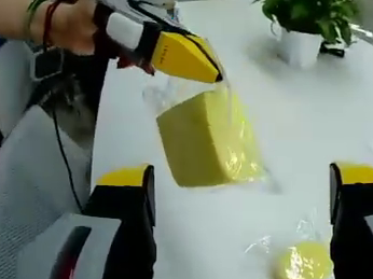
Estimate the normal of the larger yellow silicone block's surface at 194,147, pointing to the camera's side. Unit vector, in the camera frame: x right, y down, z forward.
[-0.79, 0.21, -0.58]

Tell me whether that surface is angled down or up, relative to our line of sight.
down

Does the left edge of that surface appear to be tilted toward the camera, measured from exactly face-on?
no

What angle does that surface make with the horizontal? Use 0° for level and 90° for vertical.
69 degrees

